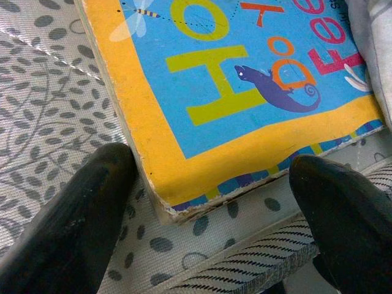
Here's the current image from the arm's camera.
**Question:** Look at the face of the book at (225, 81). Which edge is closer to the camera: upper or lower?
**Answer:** The lower edge

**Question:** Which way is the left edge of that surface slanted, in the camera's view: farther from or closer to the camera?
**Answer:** Closer to the camera

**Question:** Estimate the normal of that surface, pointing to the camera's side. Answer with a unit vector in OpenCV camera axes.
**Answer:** x=0.36, y=-0.32, z=-0.88

